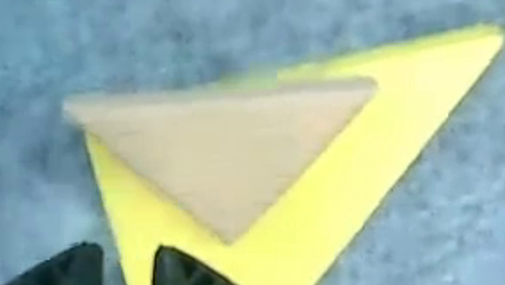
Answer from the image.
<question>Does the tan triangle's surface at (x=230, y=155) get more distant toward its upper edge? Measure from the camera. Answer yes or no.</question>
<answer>No.</answer>
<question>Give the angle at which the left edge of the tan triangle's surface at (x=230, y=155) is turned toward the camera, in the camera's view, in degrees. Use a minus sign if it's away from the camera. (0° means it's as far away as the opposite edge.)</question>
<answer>3</answer>
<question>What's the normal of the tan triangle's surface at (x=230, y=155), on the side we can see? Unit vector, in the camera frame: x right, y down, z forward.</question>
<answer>[0.07, 0.43, -0.90]</answer>
